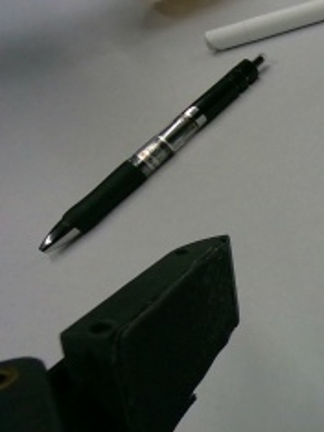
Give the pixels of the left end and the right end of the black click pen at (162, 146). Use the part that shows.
(44, 252) and (262, 56)
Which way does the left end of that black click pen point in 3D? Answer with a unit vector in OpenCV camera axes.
[-0.66, 0.75, -0.07]
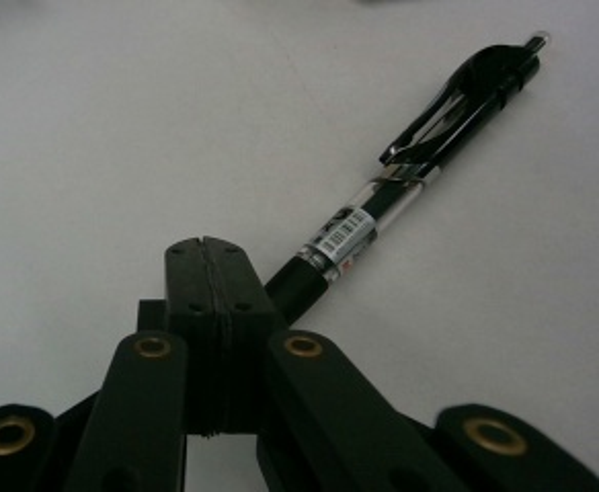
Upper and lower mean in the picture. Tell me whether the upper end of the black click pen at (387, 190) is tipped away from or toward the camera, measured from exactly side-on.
away from the camera
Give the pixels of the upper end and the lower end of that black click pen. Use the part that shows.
(535, 27) and (277, 312)
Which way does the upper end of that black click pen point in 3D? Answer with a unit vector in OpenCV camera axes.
[0.62, -0.70, 0.34]
